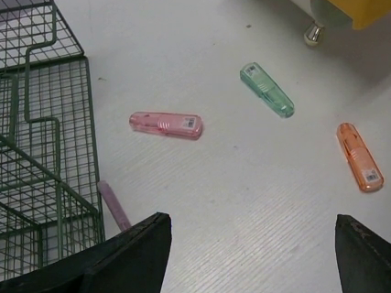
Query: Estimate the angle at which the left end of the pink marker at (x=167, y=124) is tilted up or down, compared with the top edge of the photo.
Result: Up by 7°.
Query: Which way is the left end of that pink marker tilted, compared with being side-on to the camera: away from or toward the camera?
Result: Away.
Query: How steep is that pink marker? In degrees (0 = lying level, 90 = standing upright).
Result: 3°.
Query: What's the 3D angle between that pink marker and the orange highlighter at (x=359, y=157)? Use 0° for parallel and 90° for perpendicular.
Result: 62°.
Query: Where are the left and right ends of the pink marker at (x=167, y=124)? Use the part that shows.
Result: (x=129, y=119) and (x=202, y=129)
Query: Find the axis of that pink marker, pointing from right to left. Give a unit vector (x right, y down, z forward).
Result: x=-0.94, y=-0.12, z=0.31
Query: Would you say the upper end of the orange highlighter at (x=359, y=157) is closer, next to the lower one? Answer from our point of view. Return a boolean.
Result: False
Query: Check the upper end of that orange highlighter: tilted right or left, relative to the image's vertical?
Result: Left.
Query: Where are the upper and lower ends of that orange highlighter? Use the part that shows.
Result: (x=342, y=123) and (x=375, y=190)
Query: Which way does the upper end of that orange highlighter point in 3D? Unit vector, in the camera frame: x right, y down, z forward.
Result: x=-0.21, y=-0.81, z=0.55
